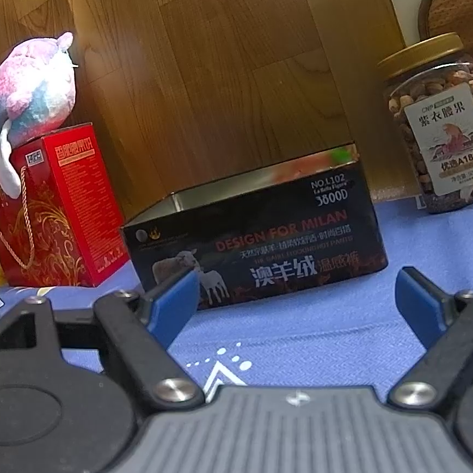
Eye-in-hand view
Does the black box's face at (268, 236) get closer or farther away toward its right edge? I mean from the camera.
Closer.
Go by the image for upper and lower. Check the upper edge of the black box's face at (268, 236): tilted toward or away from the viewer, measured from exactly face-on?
Toward.
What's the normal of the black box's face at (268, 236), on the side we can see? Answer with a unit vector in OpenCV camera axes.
x=-0.24, y=0.34, z=-0.91
